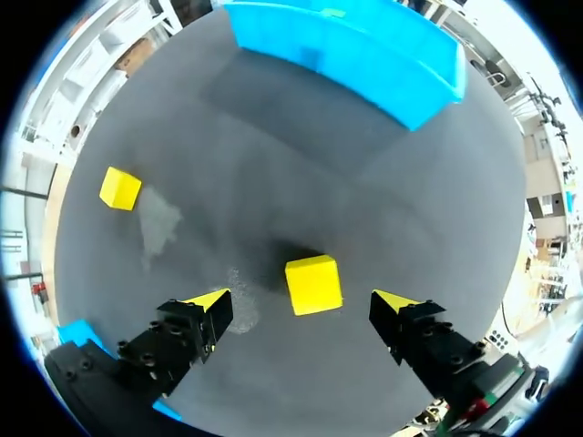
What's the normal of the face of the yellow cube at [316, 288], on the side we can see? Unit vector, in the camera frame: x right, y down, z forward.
x=-0.03, y=-0.08, z=-1.00
